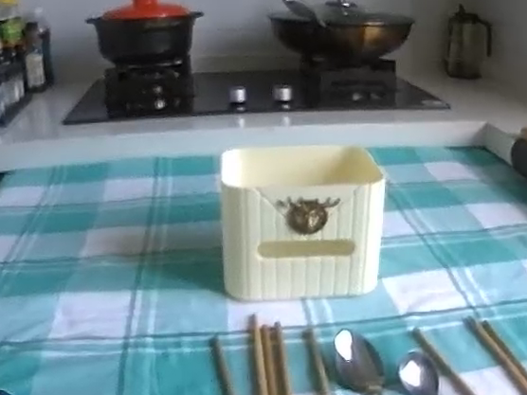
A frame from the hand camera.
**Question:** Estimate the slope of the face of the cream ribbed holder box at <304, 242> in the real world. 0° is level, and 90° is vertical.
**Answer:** 89 degrees

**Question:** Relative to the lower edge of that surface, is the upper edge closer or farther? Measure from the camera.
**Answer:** Closer

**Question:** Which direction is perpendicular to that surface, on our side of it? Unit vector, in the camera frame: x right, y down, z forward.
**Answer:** (0.06, 0.38, -0.92)

